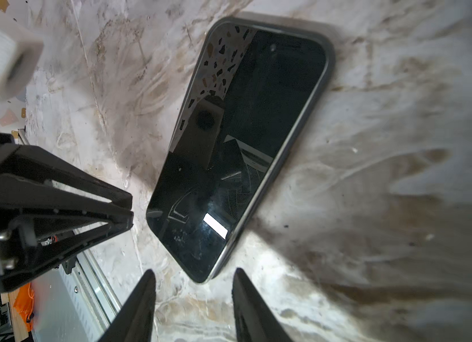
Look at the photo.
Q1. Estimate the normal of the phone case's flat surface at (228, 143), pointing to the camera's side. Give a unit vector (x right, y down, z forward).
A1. x=-0.43, y=0.01, z=-0.90

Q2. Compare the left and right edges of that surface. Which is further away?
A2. left

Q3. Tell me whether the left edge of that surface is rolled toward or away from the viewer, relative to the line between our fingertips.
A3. away

